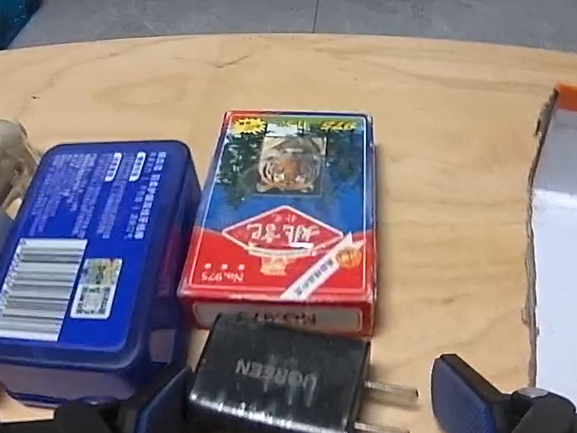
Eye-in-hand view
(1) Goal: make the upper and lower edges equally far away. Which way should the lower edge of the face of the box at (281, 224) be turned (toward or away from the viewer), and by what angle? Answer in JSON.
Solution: {"turn": "away", "degrees": 41}
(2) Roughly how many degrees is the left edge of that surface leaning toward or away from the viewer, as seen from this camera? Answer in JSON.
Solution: {"direction": "away", "degrees": 6}
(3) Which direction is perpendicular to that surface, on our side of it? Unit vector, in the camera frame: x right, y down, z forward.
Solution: [-0.07, -0.66, -0.75]
